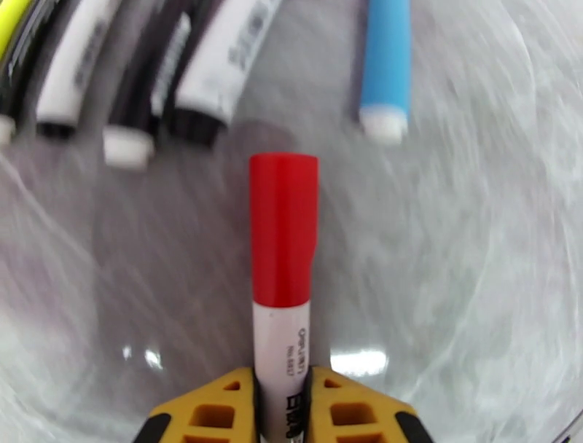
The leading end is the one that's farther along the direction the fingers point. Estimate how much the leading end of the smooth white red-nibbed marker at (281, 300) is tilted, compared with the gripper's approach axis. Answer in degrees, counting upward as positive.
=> 70
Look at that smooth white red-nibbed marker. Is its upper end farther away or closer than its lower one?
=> closer
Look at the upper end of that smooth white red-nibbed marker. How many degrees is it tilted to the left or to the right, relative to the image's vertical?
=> 2 degrees to the right
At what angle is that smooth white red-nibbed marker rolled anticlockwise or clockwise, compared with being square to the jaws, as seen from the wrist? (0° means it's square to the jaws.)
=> 1 degree clockwise
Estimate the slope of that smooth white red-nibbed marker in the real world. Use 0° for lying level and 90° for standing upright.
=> 2 degrees
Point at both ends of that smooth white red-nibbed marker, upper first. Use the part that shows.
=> (285, 153) and (277, 442)
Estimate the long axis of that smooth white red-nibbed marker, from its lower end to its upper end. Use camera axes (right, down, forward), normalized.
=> x=0.03, y=-0.99, z=-0.10
